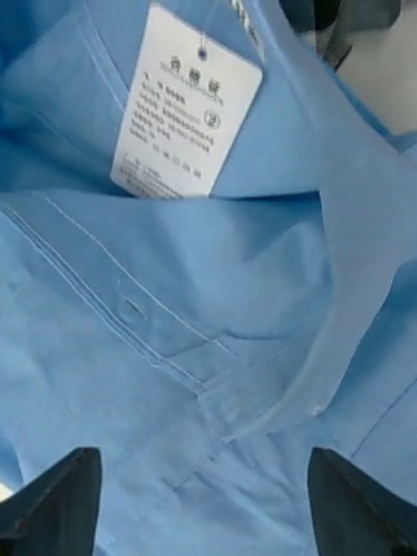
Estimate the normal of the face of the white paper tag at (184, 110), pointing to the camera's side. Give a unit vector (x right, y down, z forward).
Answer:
x=-0.44, y=0.61, z=-0.66
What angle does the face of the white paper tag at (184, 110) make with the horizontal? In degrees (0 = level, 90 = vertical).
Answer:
48 degrees
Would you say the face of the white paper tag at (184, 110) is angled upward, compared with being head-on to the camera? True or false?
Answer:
false
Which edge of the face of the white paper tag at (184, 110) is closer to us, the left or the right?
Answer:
the right edge
